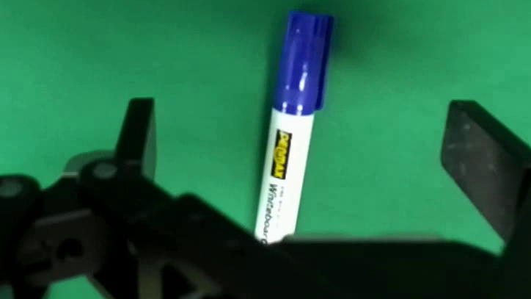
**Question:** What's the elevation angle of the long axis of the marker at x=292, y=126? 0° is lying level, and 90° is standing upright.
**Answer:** 0°

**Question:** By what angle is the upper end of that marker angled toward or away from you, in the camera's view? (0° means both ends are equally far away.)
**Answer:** 20° toward

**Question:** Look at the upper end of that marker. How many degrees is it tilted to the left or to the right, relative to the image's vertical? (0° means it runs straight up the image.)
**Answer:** 11° right

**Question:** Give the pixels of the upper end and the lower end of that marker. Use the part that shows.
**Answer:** x=314, y=13 and x=269, y=244

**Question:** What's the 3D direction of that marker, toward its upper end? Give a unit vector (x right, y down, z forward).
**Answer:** (0.18, -0.91, -0.37)

